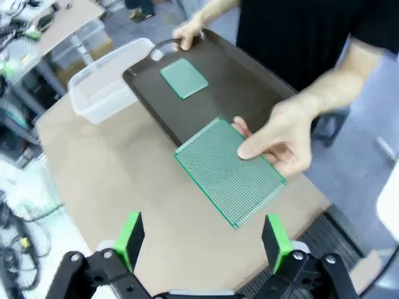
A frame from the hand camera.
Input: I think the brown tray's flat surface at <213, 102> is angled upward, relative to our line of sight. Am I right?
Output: Yes
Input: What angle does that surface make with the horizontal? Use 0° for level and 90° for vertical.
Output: 1°
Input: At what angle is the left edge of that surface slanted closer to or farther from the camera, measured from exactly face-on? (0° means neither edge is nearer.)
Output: Farther by 2°
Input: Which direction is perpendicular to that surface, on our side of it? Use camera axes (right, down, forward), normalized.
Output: (-0.09, -0.40, -0.91)
